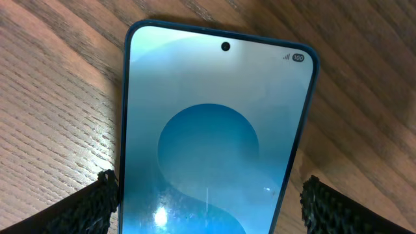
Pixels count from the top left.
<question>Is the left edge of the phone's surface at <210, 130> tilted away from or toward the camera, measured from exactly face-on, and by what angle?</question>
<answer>Toward by 3 degrees</answer>
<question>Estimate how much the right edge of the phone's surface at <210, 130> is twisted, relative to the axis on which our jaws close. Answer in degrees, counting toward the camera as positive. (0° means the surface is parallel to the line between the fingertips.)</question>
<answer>-3</answer>
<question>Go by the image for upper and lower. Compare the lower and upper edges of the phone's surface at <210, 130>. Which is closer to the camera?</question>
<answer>Upper</answer>
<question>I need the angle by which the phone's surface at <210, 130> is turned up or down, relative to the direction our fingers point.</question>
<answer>Up by 13 degrees</answer>
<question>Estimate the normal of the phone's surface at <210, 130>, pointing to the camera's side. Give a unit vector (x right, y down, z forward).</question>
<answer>(0.04, 0.23, -0.97)</answer>
